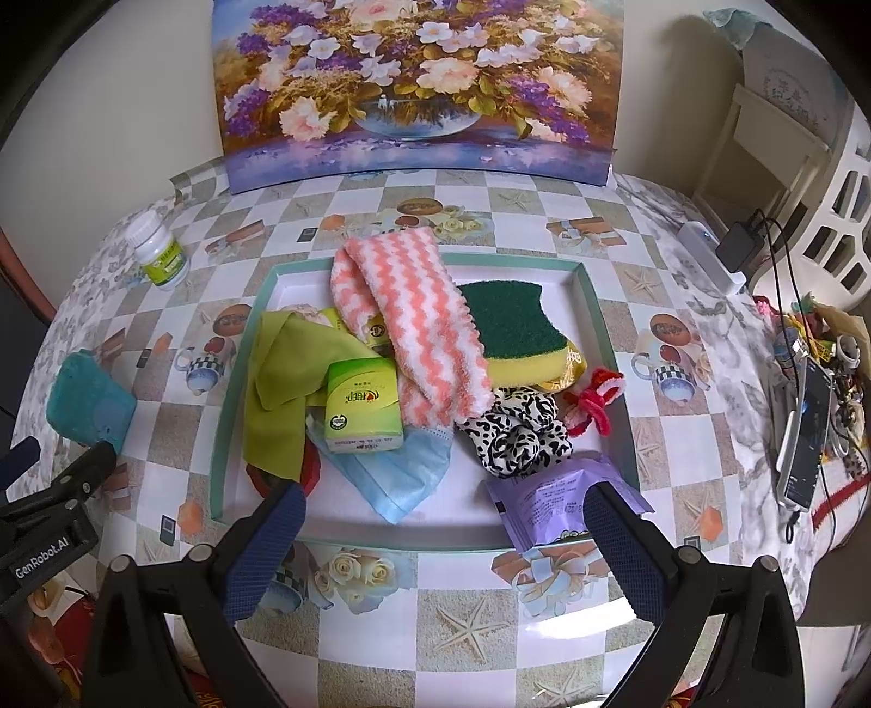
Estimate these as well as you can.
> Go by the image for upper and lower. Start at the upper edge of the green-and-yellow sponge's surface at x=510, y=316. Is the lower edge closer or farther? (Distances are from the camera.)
closer
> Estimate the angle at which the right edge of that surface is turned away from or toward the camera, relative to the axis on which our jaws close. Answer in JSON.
{"direction": "toward", "degrees": 3}
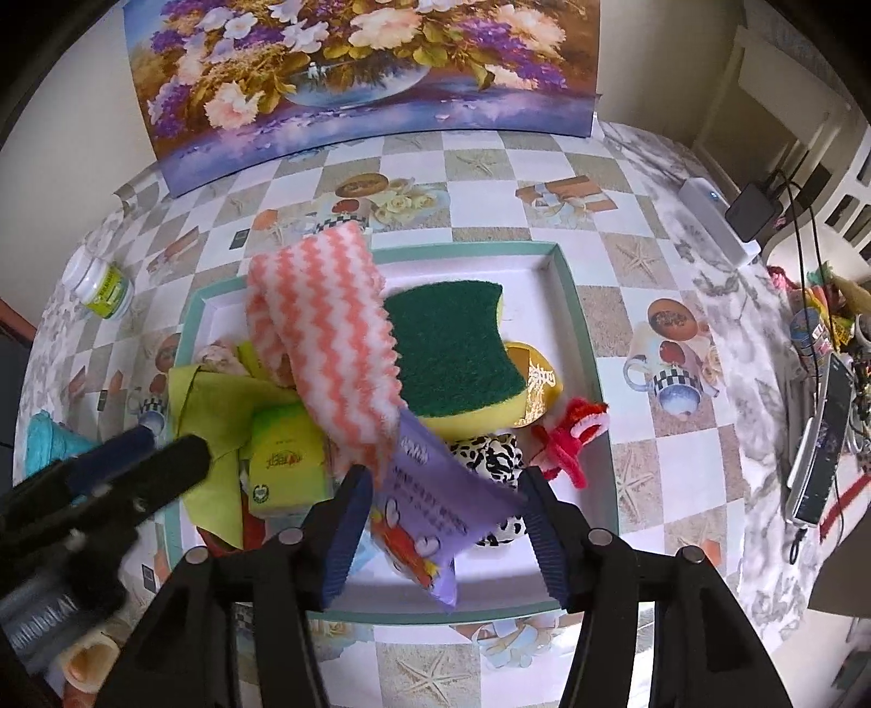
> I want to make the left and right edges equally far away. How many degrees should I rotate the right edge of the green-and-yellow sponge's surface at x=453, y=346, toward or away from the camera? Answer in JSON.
{"turn": "away", "degrees": 6}
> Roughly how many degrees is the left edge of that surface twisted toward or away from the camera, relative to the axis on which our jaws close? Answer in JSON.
{"direction": "away", "degrees": 7}
